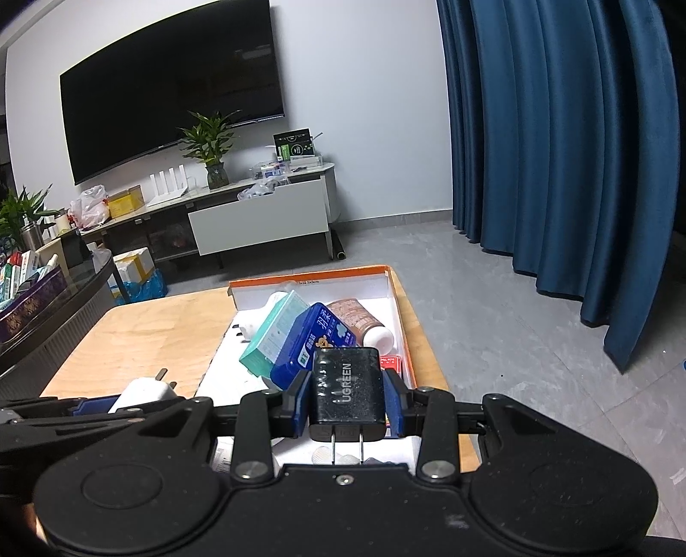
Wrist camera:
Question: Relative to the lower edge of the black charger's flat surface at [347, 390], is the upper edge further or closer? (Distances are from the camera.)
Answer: Further

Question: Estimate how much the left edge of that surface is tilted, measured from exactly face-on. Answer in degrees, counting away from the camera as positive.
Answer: -3

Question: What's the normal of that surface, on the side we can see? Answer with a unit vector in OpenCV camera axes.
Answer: (0.03, -0.81, -0.59)

